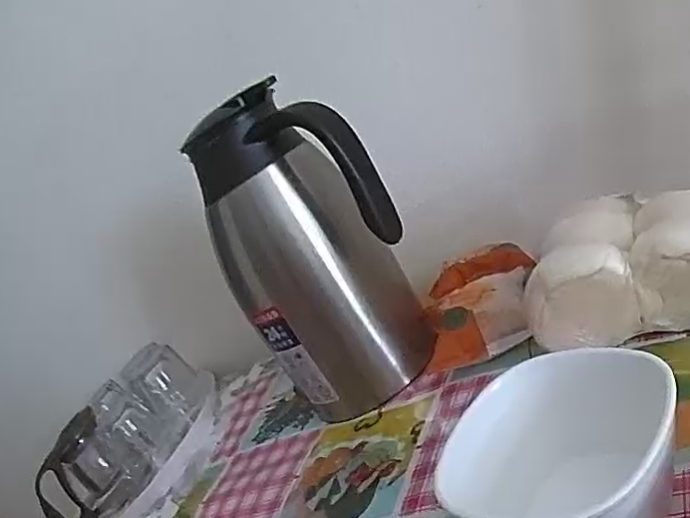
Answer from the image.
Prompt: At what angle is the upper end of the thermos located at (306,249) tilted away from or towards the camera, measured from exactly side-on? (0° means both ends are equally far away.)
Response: 6 degrees towards

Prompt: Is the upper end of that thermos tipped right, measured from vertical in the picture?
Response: no

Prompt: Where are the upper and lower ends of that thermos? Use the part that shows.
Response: (242,90) and (382,406)

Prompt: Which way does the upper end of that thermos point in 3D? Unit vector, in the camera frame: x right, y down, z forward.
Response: (-0.43, -0.89, -0.15)

